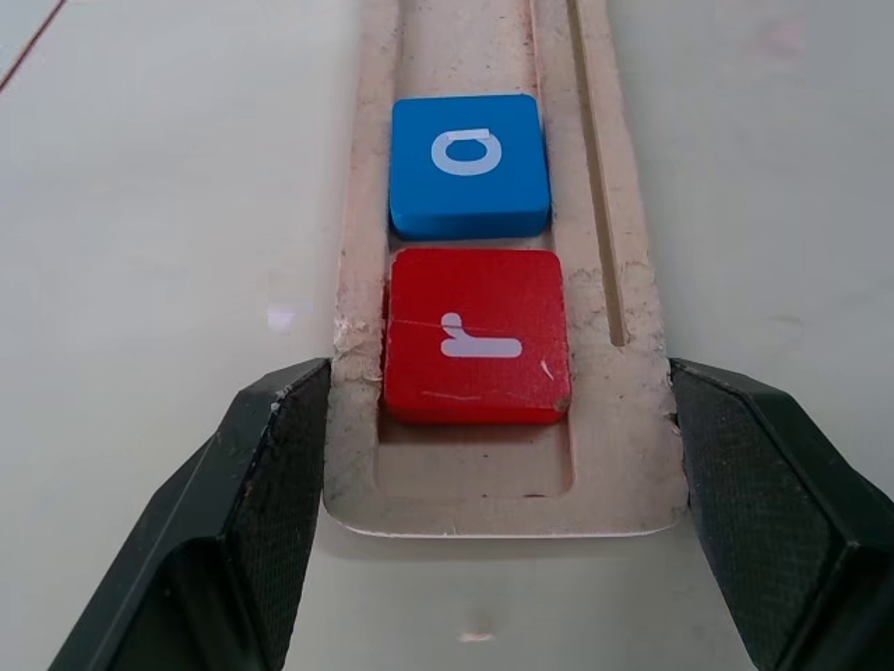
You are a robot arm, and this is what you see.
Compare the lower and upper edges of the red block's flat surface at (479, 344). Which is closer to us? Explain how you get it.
Normal (right, down, forward): x=-0.06, y=-0.37, z=-0.93
Result: lower
